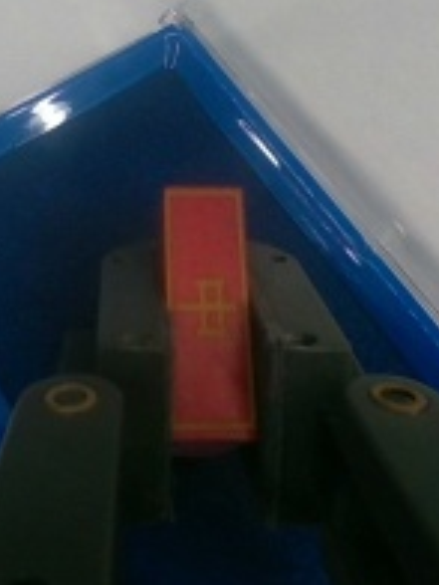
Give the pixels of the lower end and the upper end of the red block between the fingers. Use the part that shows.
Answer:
x=218, y=451 and x=200, y=187
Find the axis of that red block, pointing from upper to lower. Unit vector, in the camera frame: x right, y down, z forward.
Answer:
[0.07, 0.95, -0.32]
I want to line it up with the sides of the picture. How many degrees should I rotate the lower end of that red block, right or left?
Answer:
turn it left by 4°
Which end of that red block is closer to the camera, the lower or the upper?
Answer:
lower
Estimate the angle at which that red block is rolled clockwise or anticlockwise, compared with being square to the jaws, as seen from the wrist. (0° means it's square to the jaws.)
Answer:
anticlockwise by 2°
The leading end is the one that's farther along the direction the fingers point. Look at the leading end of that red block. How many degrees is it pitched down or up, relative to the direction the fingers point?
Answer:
up by 50°
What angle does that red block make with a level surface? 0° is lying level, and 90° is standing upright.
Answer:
1°
